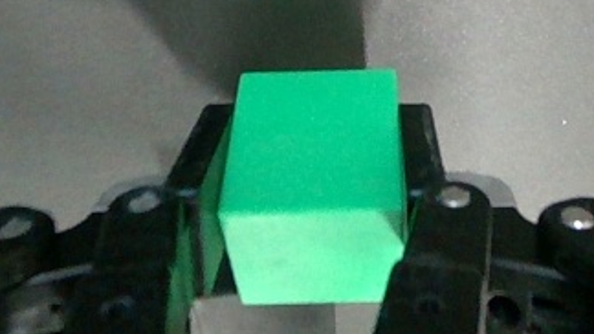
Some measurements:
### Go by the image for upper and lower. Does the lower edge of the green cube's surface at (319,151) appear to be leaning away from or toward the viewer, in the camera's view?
Toward

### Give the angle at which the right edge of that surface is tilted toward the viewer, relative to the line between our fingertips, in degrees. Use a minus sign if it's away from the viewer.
0

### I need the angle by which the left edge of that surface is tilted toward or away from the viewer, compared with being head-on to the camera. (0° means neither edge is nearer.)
4° away

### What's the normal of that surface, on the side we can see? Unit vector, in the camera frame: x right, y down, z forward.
x=-0.08, y=-0.55, z=-0.83

